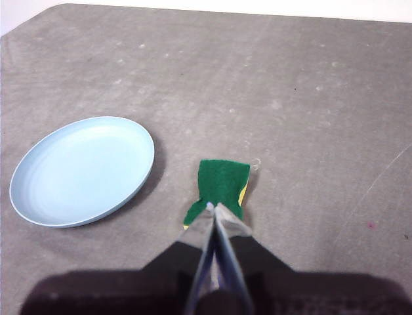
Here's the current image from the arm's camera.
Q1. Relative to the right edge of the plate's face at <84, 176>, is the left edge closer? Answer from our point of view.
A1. No

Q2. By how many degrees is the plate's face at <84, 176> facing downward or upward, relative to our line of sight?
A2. 41 deg up

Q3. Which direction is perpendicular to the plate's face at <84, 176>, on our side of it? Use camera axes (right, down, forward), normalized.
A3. (-0.11, -0.65, -0.75)

